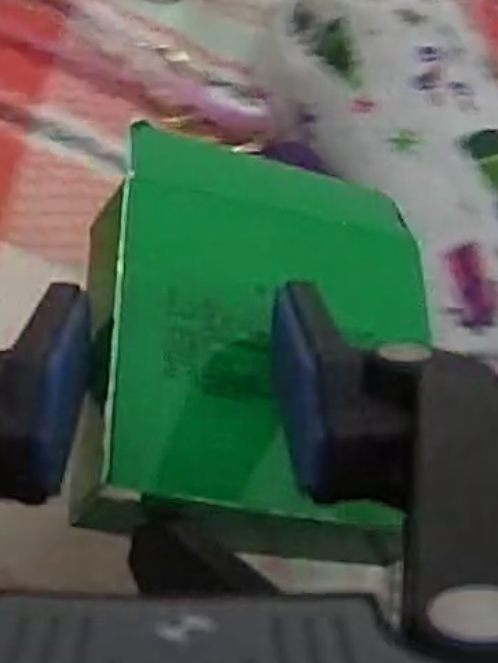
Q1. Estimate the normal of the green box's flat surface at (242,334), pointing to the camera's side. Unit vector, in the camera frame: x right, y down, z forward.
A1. [0.35, -0.43, -0.83]

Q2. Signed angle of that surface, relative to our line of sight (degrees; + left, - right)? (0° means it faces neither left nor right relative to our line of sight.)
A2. -23

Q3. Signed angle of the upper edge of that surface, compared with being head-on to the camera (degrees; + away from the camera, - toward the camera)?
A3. 27

